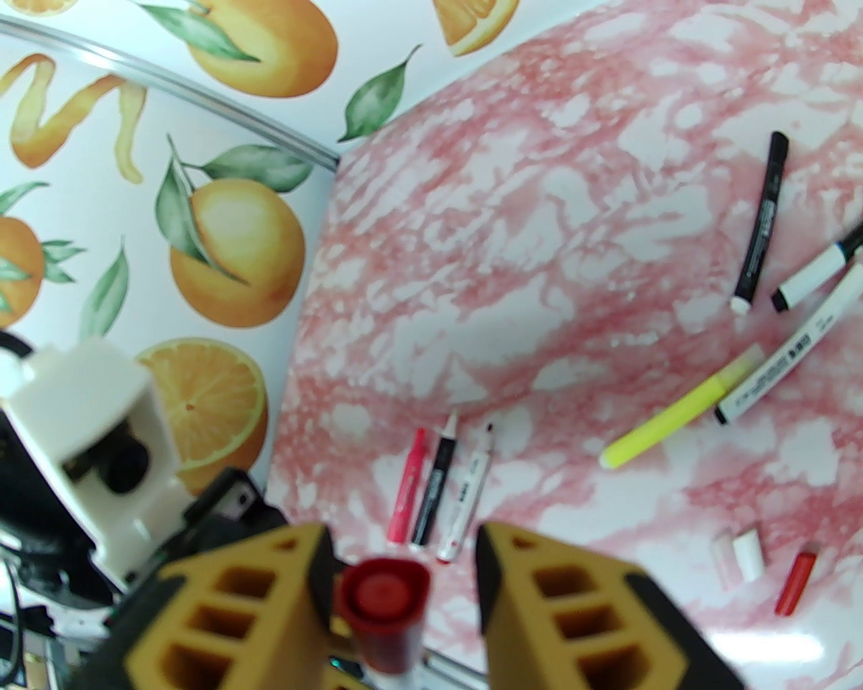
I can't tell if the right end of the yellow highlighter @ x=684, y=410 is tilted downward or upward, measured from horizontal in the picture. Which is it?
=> Upward.
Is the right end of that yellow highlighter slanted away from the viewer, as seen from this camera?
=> No.
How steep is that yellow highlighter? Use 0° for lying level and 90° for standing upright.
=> 1 deg.
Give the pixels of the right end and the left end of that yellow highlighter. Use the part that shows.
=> x=762, y=351 and x=600, y=464
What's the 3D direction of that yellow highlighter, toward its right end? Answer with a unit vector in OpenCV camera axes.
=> (0.66, -0.56, -0.50)
